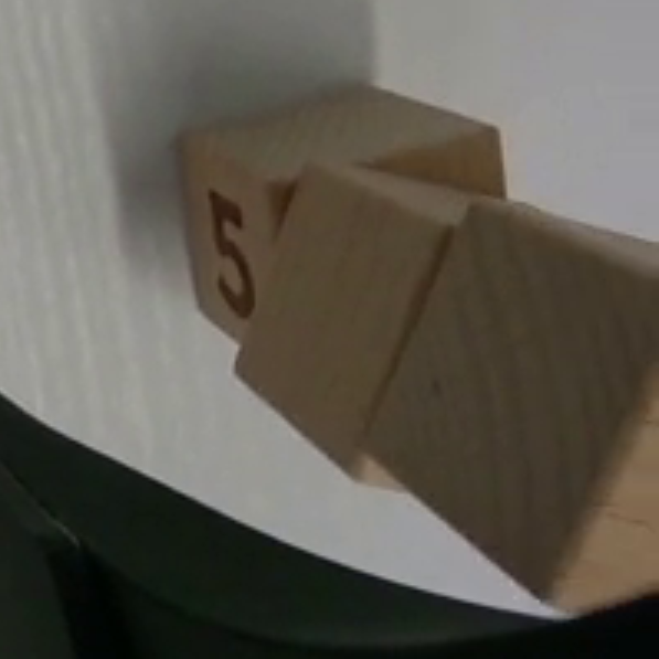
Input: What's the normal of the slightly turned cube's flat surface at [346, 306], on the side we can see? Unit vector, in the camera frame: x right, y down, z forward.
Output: x=-0.83, y=-0.15, z=-0.53
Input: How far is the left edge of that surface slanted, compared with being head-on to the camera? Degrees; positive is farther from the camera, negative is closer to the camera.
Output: 57
